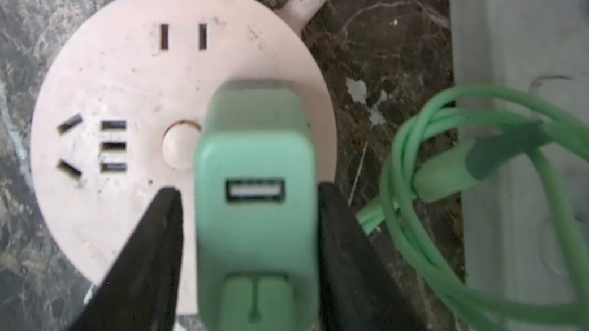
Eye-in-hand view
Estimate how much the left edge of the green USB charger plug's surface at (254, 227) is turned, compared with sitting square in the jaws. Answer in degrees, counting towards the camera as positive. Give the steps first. Normal (right, down, forward): x=0.09, y=0.34, z=-0.94
Line between the fingertips: x=0.99, y=-0.03, z=0.12
Result: -2
